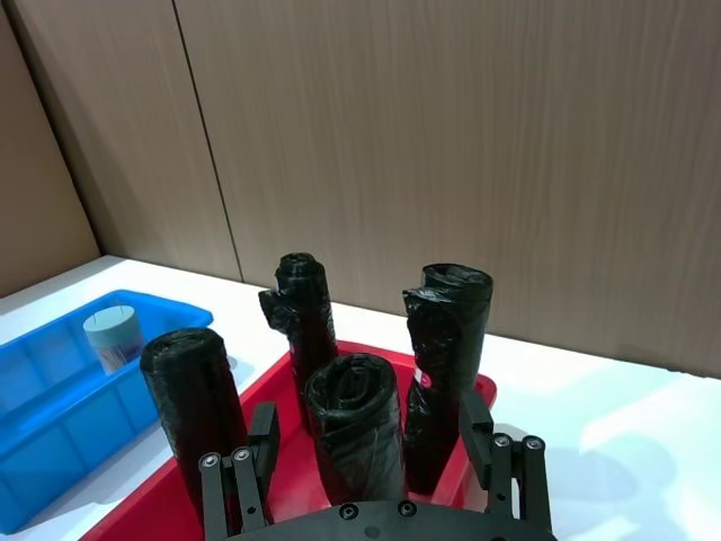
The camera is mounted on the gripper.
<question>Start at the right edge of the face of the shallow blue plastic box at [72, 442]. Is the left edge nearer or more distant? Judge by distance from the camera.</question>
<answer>nearer</answer>
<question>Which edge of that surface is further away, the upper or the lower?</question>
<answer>lower</answer>
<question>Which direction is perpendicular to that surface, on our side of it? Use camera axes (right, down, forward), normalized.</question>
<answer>(0.87, 0.19, -0.46)</answer>
